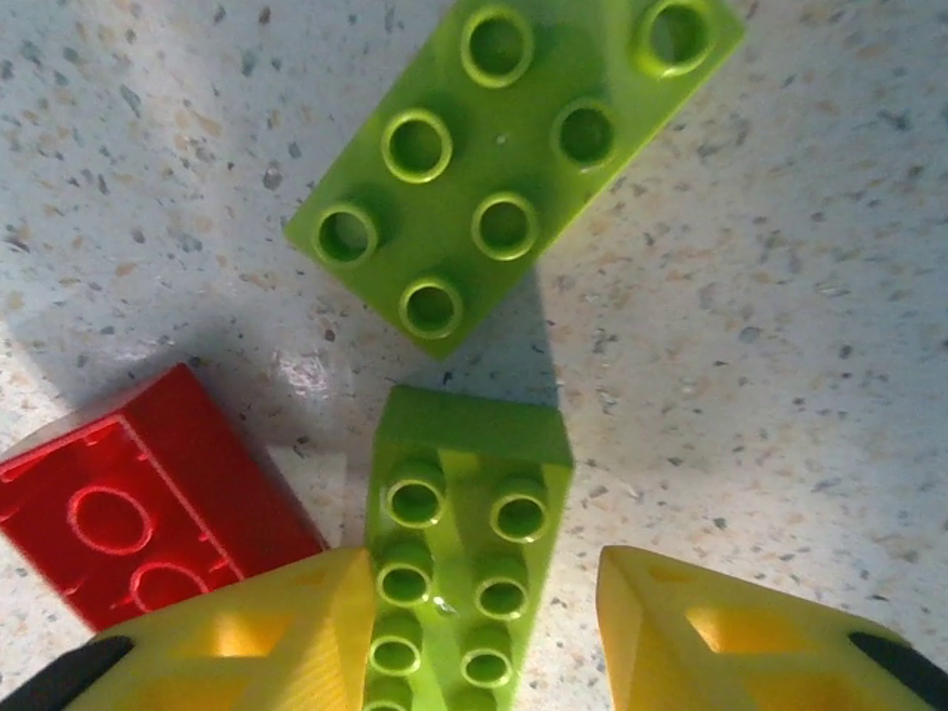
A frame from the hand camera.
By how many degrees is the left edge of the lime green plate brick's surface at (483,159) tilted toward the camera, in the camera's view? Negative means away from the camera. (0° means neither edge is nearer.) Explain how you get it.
Normal (right, down, forward): (-0.04, 0.34, -0.94)
Result: -1

